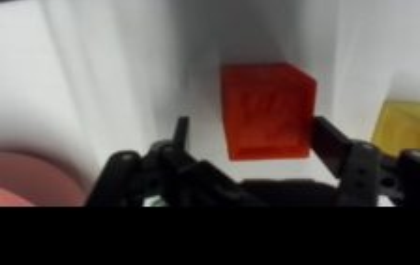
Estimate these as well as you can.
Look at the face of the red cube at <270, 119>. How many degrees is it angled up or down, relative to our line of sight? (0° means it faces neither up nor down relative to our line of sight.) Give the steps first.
Normal (right, down, forward): x=-0.01, y=0.46, z=-0.89
Result: 25° down

